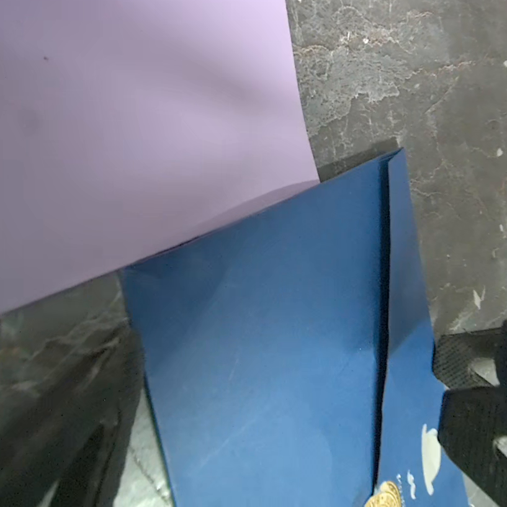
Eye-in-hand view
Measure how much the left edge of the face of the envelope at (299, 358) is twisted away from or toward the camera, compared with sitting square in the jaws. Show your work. Normal (right, down, forward): x=0.55, y=0.11, z=-0.83
Line between the fingertips: x=0.99, y=0.02, z=-0.15
Result: 42° toward the camera
